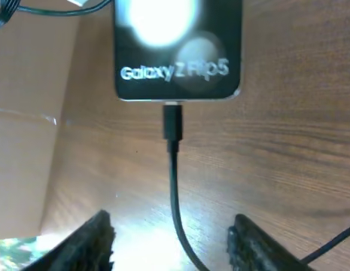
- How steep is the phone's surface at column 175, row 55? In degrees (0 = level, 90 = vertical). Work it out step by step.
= Normal (right, down, forward): [-0.37, 0.10, -0.92]
Up: [-0.74, -0.15, -0.65]
Result: 31°
